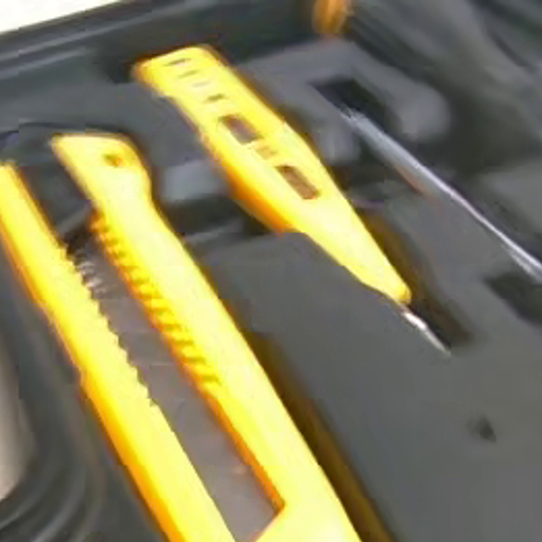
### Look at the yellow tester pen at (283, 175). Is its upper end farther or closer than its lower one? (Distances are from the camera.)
Farther.

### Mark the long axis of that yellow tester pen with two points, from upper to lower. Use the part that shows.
(157, 41) and (404, 307)

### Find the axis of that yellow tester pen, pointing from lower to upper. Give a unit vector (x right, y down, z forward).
[-0.45, -0.56, 0.70]

